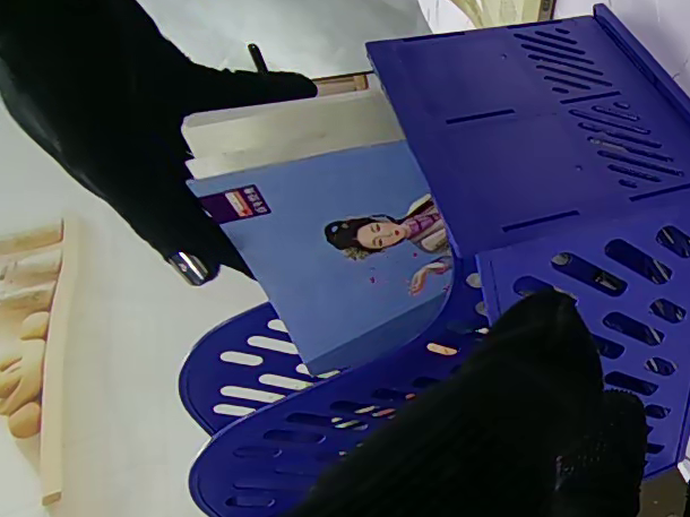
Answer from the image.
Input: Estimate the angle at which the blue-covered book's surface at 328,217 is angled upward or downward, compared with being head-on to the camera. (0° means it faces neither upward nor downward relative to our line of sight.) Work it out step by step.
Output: Normal (right, down, forward): [0.17, 0.72, -0.67]
Result: Down by 44°
